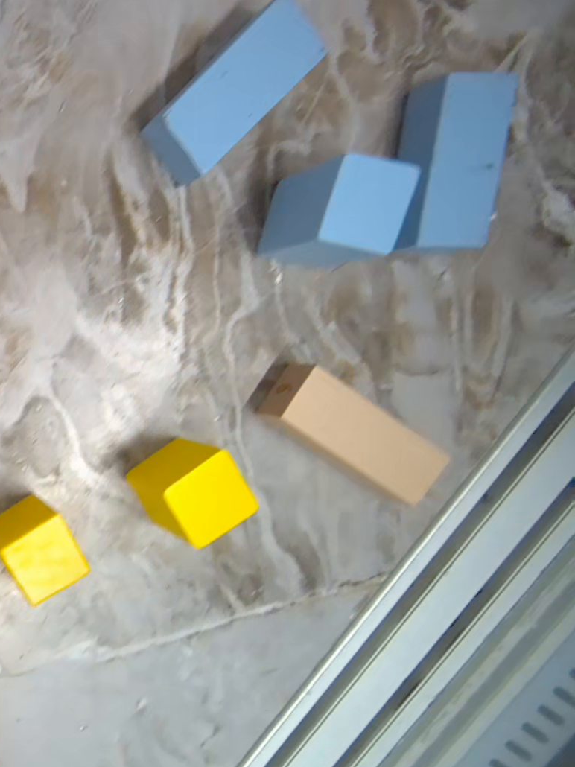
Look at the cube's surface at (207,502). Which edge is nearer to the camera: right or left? Left
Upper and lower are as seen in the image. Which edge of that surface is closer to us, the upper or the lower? Upper
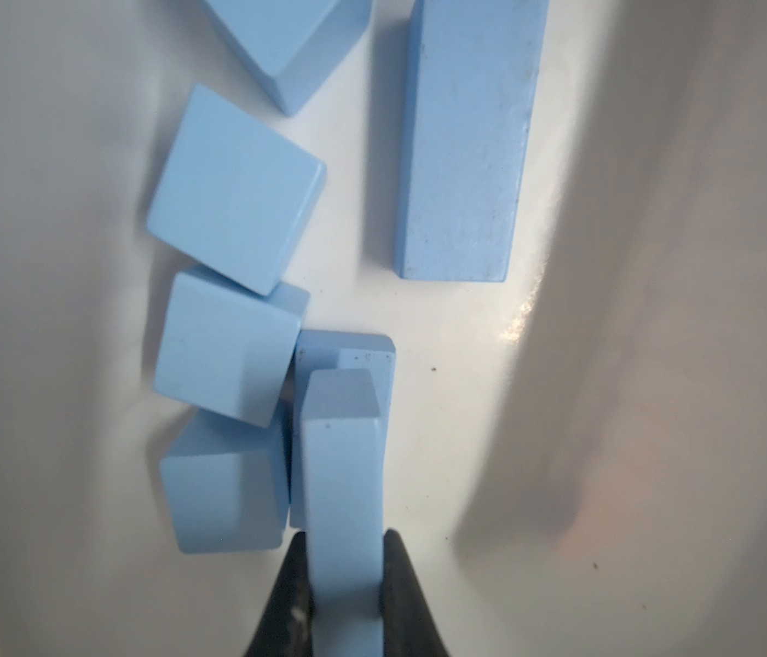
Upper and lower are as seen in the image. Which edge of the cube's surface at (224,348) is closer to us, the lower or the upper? Upper
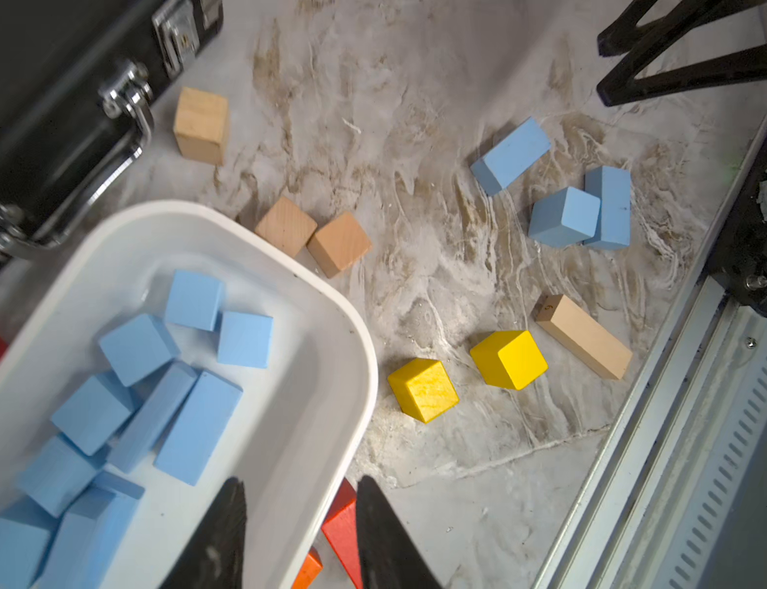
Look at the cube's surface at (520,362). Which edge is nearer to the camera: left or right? Left
